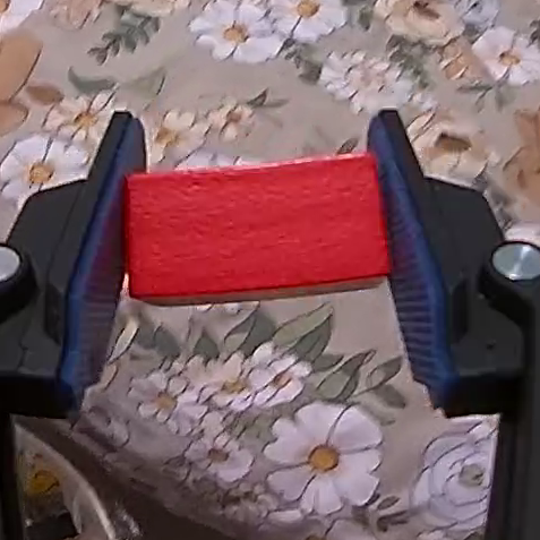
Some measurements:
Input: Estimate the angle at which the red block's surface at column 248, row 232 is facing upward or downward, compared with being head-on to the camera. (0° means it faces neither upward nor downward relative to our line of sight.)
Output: 8 deg upward
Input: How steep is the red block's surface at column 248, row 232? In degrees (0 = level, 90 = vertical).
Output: 26 deg
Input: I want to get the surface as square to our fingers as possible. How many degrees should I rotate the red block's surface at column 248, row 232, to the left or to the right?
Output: Turn it 6 deg to the right
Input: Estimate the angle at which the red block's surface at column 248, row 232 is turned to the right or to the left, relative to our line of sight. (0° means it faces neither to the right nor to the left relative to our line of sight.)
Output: 4 deg to the left
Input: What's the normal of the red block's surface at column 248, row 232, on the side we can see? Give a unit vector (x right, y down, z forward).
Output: [-0.05, -0.09, -0.99]
